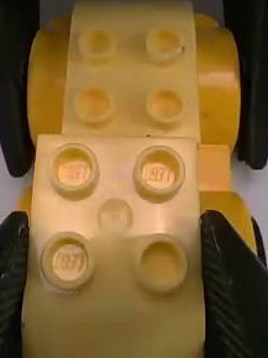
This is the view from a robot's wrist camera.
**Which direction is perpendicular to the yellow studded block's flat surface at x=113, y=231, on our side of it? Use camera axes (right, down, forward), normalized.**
(0.02, -0.21, -0.98)

